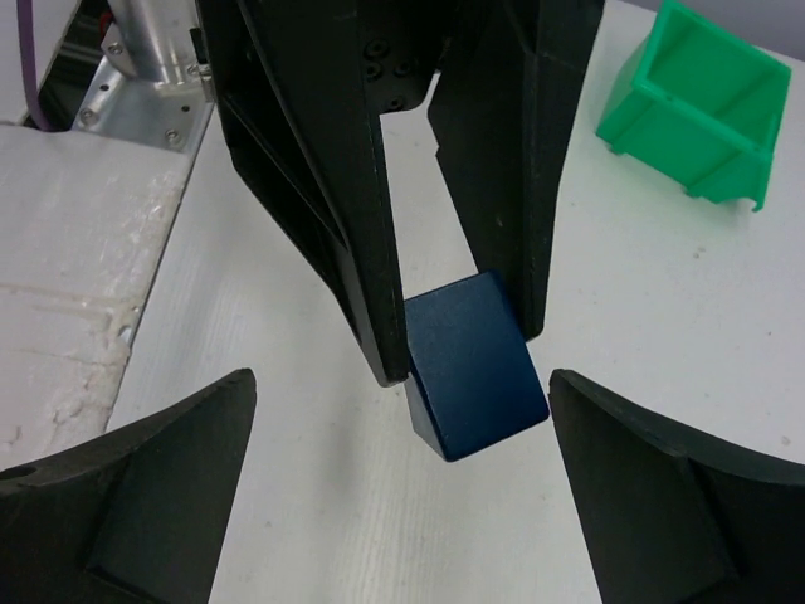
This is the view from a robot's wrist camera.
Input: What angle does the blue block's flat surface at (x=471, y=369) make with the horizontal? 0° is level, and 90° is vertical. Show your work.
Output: Normal (right, down, forward): [0.16, -0.12, -0.98]
Up: [0.21, -0.32, -0.92]
Result: 12°
